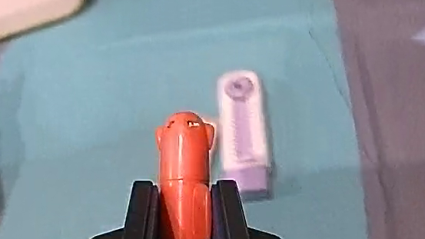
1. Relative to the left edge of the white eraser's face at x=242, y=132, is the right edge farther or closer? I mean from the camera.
Closer
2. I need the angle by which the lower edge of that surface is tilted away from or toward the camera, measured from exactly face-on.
35 degrees toward
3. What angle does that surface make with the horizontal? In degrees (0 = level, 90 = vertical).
2 degrees
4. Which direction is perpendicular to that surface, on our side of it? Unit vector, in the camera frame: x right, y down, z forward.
(-0.23, -0.59, -0.78)
